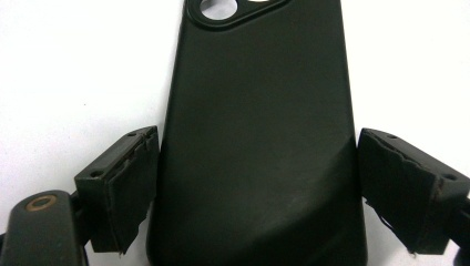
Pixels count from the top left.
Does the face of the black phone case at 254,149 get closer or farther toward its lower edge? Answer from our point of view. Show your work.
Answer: Normal (right, down, forward): (-0.04, -0.23, -0.97)
Result: closer
